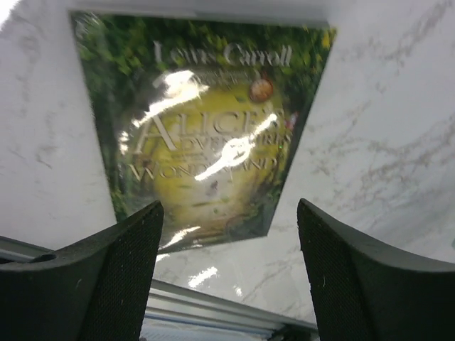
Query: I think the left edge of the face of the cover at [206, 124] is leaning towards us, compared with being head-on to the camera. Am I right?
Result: yes
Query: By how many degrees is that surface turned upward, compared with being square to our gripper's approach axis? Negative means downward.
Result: 8
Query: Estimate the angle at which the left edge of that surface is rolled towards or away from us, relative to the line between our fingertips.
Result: towards us by 16 degrees
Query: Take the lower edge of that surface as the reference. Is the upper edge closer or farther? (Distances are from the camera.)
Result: closer
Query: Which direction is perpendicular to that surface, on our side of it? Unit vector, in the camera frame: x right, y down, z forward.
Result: [0.27, 0.64, -0.72]
